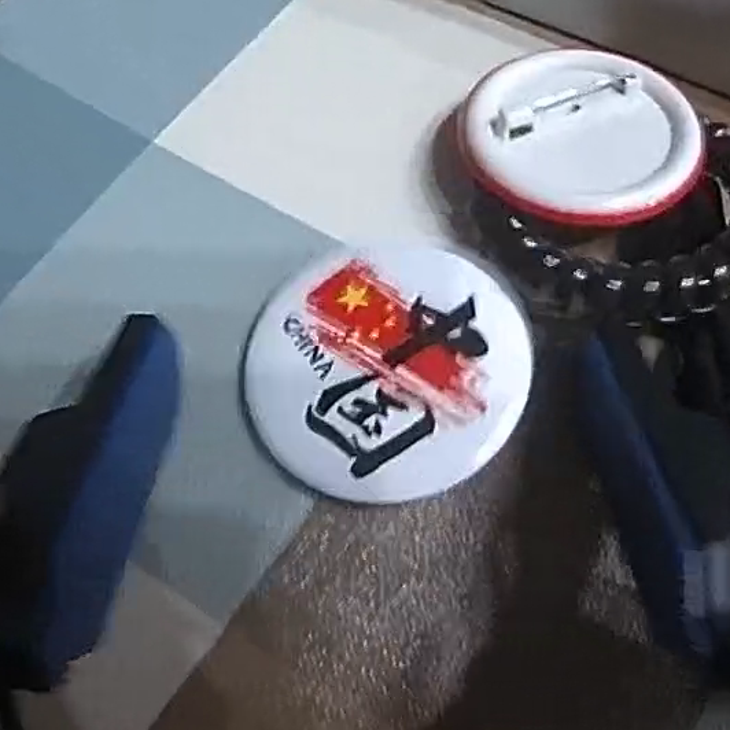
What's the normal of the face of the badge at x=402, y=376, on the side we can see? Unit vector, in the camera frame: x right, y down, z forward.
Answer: [-0.14, -0.35, -0.93]
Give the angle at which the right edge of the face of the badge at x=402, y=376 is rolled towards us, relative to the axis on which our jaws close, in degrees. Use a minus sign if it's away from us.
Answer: 8
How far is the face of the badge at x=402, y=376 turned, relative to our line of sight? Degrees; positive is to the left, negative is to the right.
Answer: 6
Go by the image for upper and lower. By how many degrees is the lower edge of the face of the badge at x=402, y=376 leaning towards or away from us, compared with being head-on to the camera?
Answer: towards by 20°
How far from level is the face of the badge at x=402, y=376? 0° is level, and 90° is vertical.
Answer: 8°
